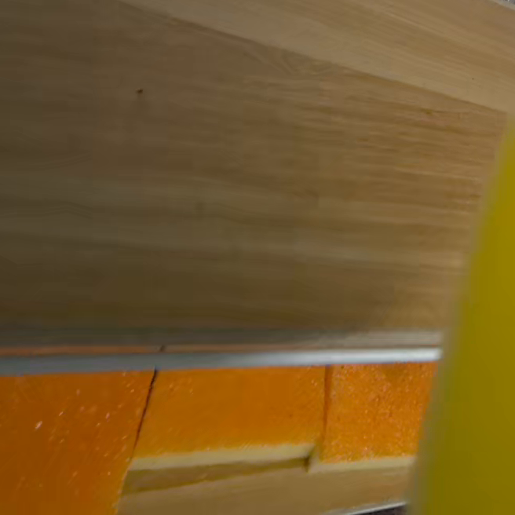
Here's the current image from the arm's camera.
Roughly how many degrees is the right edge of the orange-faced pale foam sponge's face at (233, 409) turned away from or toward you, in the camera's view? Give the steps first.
Normal (right, down, forward): (0.21, -0.37, -0.90)
Result: Away from me by 11 deg
